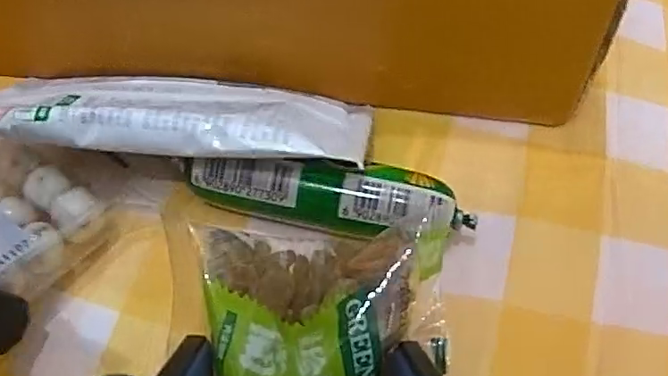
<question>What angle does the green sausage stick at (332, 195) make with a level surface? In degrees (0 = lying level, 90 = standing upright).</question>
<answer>5 degrees</answer>
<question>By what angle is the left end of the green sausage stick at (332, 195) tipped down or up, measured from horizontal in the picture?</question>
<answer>5 degrees up</answer>
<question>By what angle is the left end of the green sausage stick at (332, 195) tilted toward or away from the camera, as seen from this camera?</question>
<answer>10 degrees away</answer>
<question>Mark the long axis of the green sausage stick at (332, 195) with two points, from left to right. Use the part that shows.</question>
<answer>(186, 182) and (478, 207)</answer>
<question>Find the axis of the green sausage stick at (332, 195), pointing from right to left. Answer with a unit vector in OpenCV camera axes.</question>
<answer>(-0.98, -0.08, 0.17)</answer>
